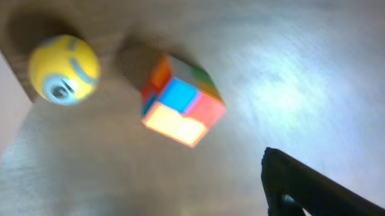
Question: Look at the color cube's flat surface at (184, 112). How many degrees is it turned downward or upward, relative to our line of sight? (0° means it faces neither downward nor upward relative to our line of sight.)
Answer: 35° downward.

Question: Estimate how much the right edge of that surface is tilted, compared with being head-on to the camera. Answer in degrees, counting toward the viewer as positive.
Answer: -9

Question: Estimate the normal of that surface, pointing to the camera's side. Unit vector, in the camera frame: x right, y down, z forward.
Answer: [0.16, 0.55, -0.82]

